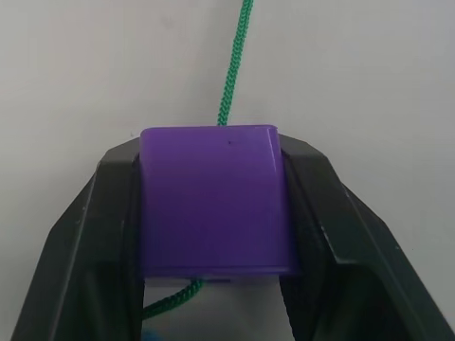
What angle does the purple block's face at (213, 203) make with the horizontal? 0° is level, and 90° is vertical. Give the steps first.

Normal (right, down, forward): x=0.02, y=-0.23, z=-0.97
Up: x=0.04, y=-0.19, z=-0.98
Result: 3 degrees.

